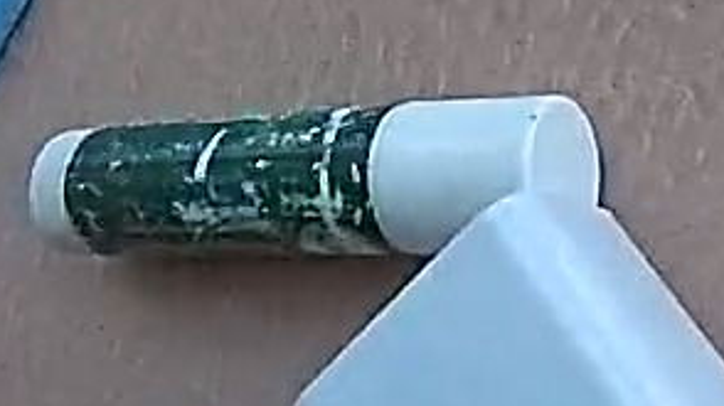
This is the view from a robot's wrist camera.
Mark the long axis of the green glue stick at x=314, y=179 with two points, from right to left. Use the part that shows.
x=599, y=154 and x=30, y=205
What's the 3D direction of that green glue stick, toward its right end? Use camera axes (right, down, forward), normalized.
[0.81, -0.06, -0.58]
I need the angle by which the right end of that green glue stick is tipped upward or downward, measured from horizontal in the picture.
up by 5°
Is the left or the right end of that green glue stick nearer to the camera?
right
